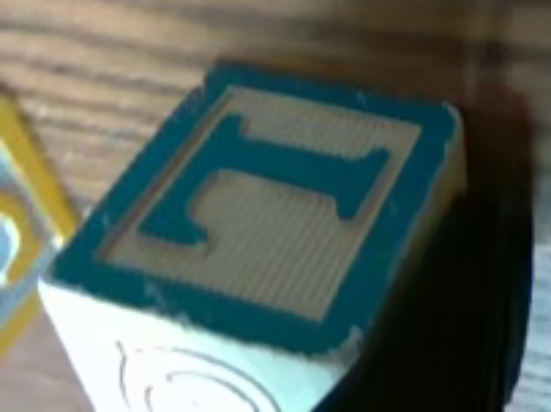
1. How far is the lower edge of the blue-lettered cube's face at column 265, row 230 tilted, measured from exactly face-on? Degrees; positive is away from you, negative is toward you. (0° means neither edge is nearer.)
-35
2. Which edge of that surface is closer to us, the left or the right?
right
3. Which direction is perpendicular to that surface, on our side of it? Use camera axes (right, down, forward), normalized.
[-0.23, -0.57, -0.79]
